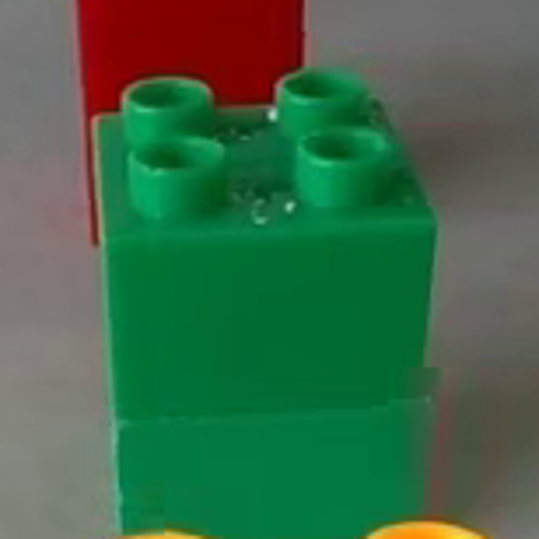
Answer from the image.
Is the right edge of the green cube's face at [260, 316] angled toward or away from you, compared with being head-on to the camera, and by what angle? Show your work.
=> Normal (right, down, forward): [0.09, 0.41, -0.91]
Result: 5 degrees away
